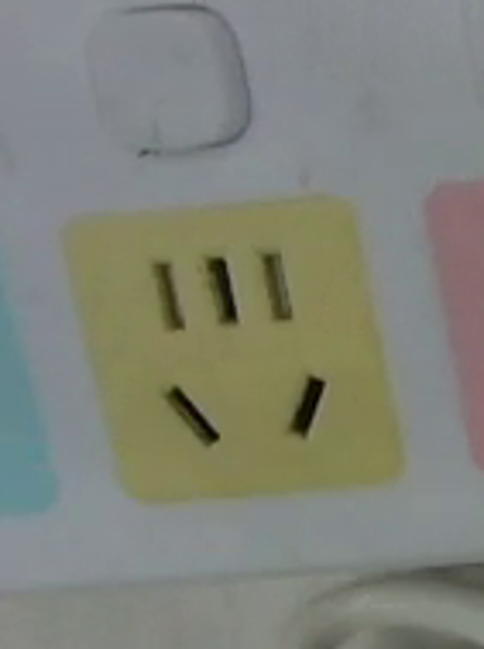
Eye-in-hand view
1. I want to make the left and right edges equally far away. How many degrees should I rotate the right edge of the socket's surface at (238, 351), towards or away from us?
Turn it 30° away from us
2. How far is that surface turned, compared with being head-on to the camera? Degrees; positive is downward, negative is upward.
14
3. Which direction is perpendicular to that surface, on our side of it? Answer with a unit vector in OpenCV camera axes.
x=-0.49, y=0.20, z=-0.85
